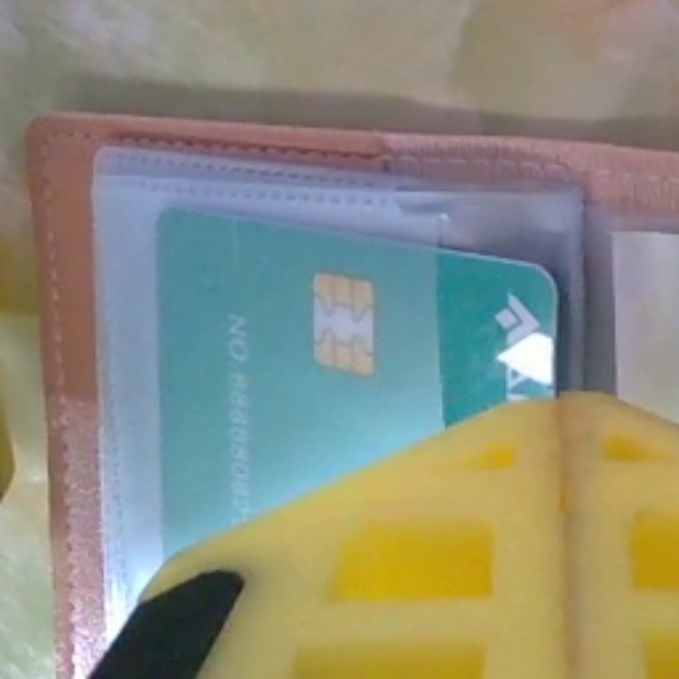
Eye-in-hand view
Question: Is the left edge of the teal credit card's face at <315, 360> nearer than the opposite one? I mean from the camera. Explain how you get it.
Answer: Normal (right, down, forward): [-0.59, 0.28, -0.76]
Result: No

